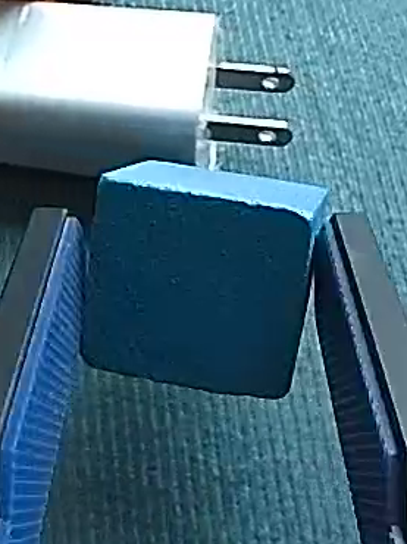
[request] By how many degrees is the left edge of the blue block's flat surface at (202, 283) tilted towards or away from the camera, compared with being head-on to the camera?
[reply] 9 degrees away from the camera.
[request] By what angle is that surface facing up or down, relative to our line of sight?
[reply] 21 degrees down.
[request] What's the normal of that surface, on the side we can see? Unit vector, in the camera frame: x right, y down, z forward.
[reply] x=-0.15, y=0.35, z=-0.93
